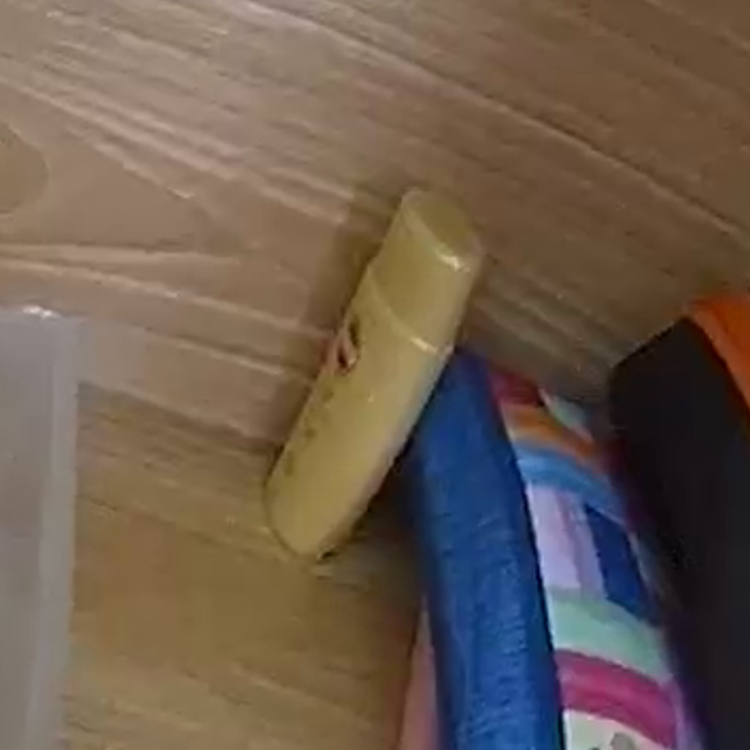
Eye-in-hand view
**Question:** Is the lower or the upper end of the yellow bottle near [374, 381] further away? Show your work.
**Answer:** Ends: upper [452, 205]; lower [286, 551]
Axis, lower to upper (right, down, forward): x=0.43, y=-0.80, z=-0.43
Result: lower

